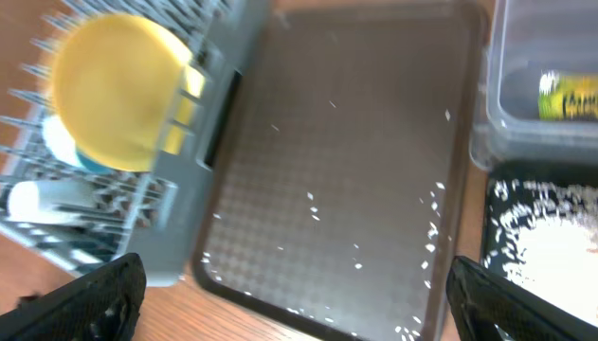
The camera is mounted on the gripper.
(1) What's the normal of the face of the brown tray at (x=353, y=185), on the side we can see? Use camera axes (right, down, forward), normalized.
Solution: [-0.38, -0.27, -0.89]
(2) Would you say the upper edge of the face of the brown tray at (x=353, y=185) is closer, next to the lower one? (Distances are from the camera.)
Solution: No
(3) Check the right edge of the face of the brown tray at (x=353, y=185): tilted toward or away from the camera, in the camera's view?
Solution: Toward
